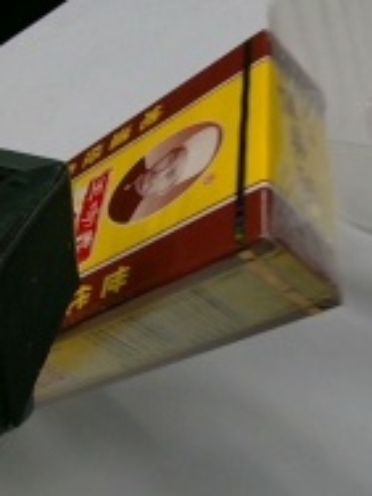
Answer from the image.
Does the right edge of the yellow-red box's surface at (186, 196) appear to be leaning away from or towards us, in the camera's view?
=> towards us
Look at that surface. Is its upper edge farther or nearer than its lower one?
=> farther
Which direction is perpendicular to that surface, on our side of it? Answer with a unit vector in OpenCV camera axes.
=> x=-0.68, y=-0.45, z=-0.58
